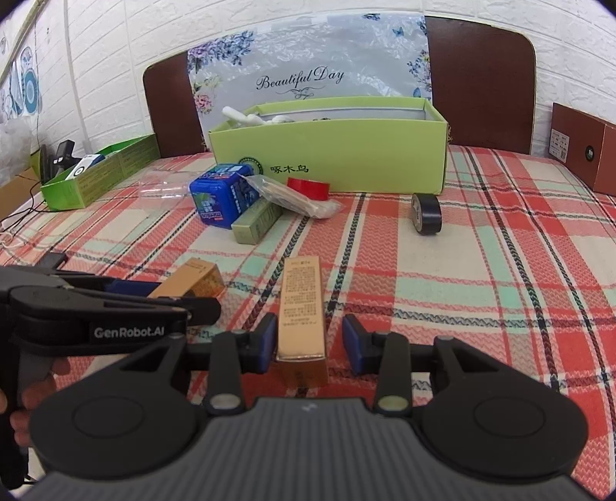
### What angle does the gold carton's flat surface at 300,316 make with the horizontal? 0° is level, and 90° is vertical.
2 degrees

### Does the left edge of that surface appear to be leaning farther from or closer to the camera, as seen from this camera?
farther

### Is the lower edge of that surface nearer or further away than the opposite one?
nearer

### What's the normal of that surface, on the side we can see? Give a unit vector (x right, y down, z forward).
x=-0.13, y=-0.82, z=-0.56

